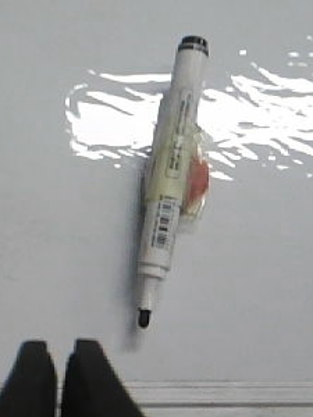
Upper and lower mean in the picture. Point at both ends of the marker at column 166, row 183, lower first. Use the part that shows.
column 142, row 327 and column 191, row 35

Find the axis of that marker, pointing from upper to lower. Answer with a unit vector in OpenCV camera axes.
x=-0.16, y=0.94, z=-0.31

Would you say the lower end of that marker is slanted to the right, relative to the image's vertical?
no

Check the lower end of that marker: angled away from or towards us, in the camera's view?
towards

